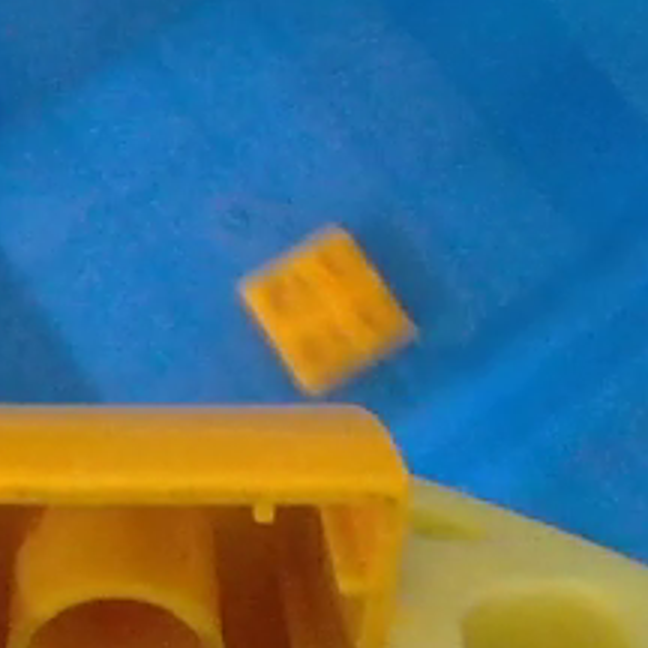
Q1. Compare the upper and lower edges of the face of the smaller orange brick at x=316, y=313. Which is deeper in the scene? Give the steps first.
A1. Normal (right, down, forward): [0.09, -0.14, -0.99]
Result: upper

